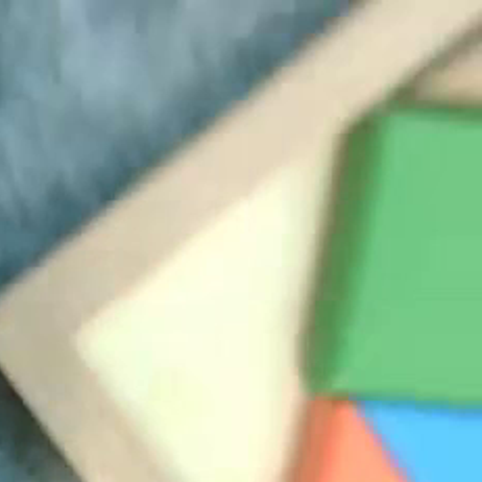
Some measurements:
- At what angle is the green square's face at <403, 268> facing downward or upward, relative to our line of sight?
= Down by 2 degrees
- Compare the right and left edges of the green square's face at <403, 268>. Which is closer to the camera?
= Left
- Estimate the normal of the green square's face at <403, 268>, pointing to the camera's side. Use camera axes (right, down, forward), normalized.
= [0.32, -0.01, -0.95]
